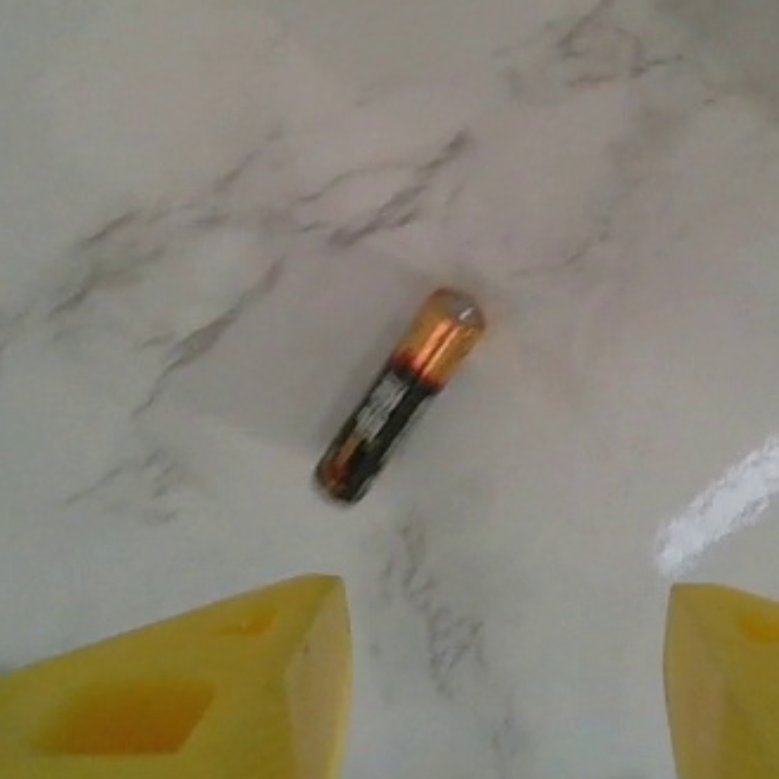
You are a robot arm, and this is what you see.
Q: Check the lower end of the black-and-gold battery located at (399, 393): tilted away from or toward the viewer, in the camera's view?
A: away
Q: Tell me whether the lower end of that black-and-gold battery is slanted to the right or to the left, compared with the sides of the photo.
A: left
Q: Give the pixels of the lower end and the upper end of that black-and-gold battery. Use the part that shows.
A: (327, 495) and (468, 296)
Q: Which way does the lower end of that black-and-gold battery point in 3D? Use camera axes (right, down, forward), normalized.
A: [-0.51, 0.72, 0.47]
